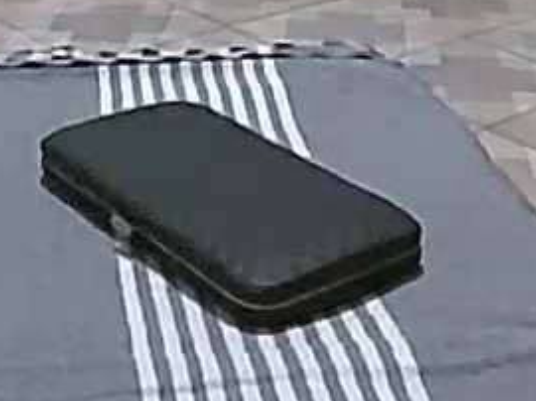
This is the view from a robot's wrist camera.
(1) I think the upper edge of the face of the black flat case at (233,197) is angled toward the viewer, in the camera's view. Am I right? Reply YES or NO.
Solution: NO
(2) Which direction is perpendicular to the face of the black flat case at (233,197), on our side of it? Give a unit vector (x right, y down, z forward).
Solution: [0.01, -0.89, -0.47]
